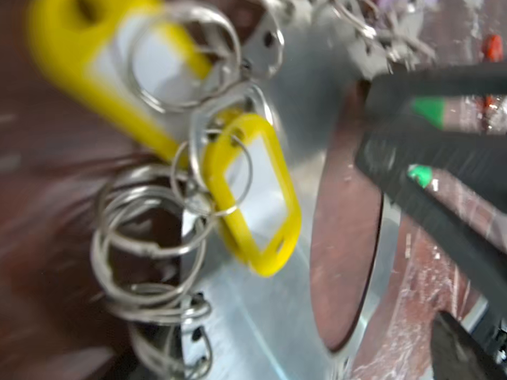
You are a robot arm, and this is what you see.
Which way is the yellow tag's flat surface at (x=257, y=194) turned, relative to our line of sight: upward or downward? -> Downward.
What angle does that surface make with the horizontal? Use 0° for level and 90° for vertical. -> 4°.
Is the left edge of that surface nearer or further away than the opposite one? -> Nearer.
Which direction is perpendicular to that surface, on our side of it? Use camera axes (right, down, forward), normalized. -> x=0.66, y=0.29, z=-0.69
